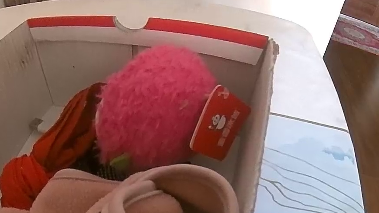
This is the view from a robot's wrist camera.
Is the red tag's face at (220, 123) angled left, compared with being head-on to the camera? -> no
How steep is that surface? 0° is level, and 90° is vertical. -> 73 deg
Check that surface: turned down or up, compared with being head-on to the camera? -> down
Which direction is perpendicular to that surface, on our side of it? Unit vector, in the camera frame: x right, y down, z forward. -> [0.66, 0.27, -0.70]
